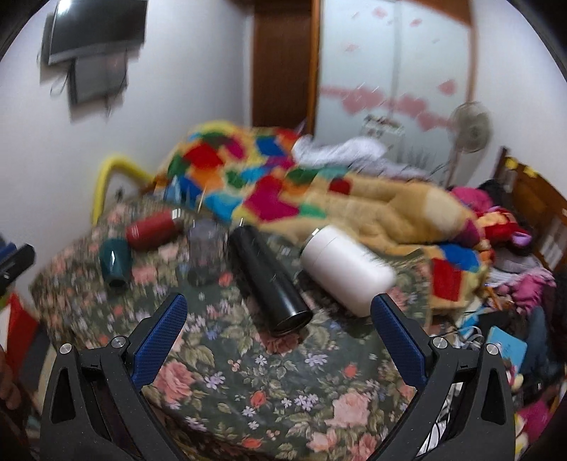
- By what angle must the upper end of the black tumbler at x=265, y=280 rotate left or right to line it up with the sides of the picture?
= Turn it 31° right.
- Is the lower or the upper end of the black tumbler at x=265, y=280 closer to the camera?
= Lower.
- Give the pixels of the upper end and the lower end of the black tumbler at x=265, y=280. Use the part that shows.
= x=235, y=227 and x=296, y=331
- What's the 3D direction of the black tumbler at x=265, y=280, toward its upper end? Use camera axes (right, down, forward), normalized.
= x=-0.47, y=-0.56, z=0.68
